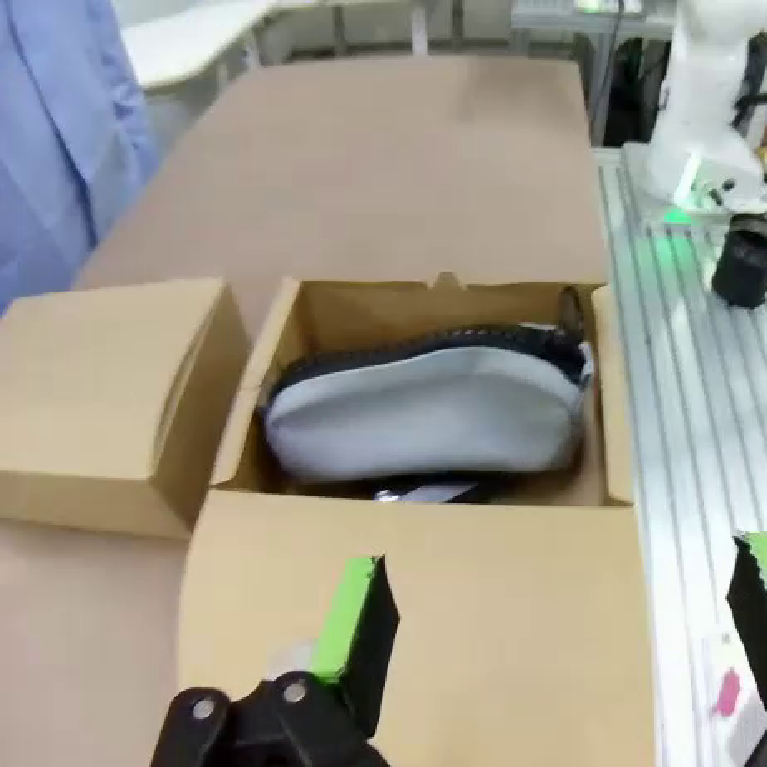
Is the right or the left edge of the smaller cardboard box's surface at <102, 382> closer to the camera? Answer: right
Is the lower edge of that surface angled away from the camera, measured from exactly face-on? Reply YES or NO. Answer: NO
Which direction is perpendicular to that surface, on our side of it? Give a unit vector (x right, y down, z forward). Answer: [-0.13, -0.62, -0.78]
